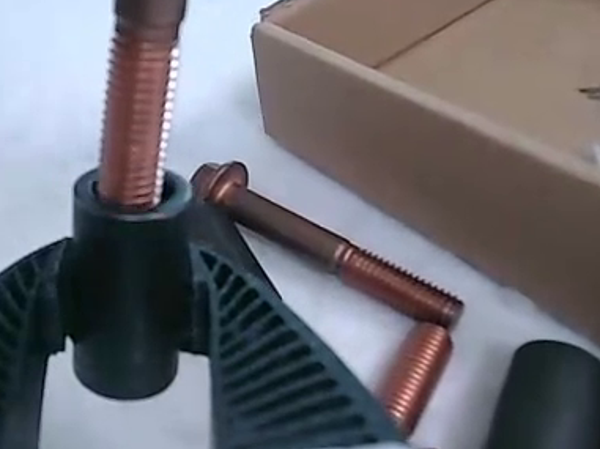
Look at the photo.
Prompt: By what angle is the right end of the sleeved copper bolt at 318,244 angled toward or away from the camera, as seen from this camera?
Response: toward by 17°

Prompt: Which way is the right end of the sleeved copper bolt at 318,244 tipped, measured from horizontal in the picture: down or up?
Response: down

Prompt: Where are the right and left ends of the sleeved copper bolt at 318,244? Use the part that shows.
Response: 455,323 and 194,173

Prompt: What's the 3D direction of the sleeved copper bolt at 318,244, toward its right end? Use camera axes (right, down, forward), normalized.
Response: x=0.82, y=0.47, z=-0.32

